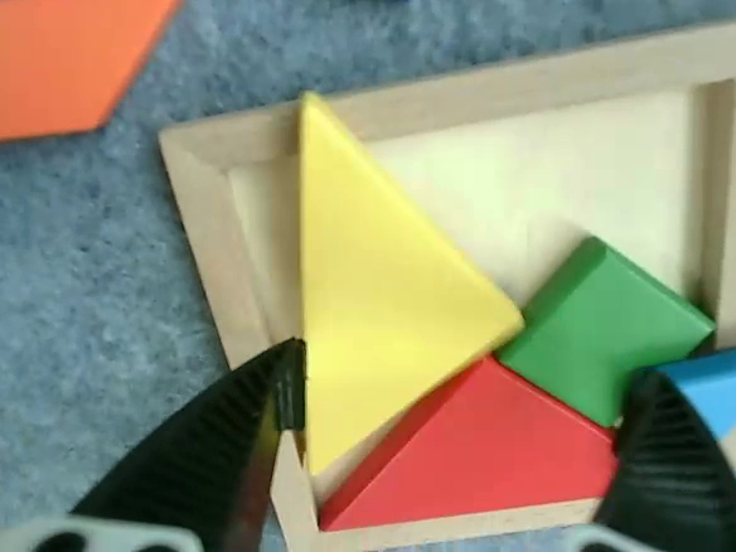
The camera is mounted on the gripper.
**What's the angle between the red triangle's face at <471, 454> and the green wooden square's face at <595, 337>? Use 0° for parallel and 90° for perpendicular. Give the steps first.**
Normal (right, down, forward): (0.06, 0.44, -0.90)
Other normal: (0.09, 0.38, -0.92)
Result: 4 degrees

